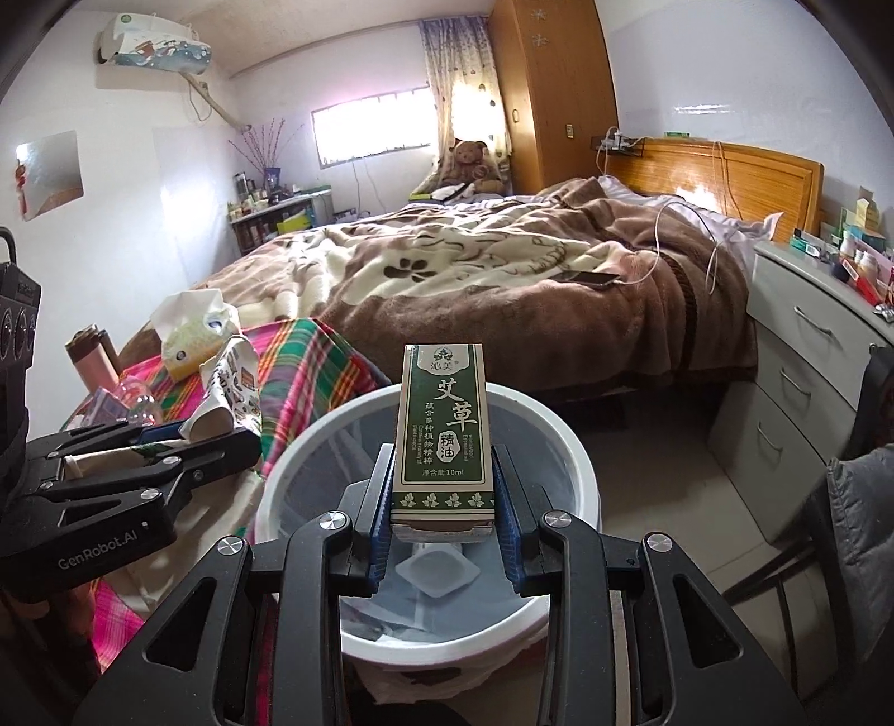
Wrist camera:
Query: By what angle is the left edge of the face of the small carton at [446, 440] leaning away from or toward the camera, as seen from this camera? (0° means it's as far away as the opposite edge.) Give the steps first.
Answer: Normal (right, down, forward): [-0.05, -0.63, -0.78]
Result: away by 3 degrees
